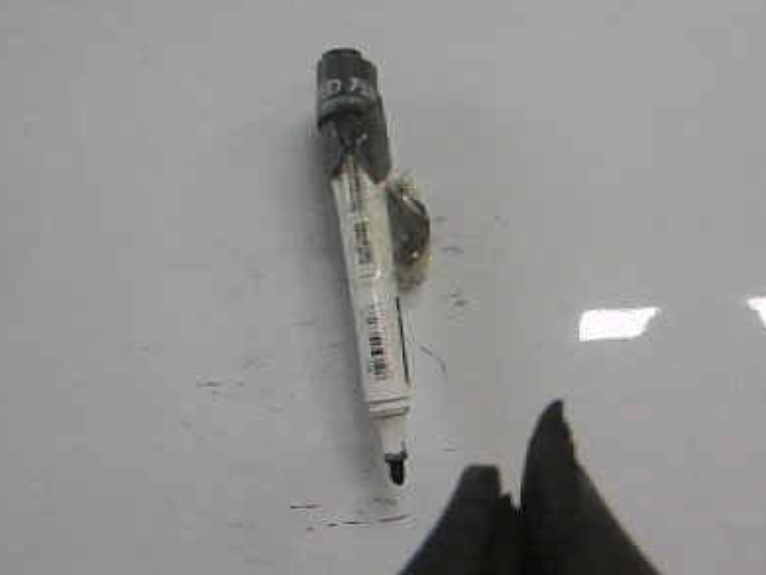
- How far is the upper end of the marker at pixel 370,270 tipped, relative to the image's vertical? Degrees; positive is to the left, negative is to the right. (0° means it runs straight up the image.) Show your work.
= Ends: upper 339,49; lower 398,483
Result: 8
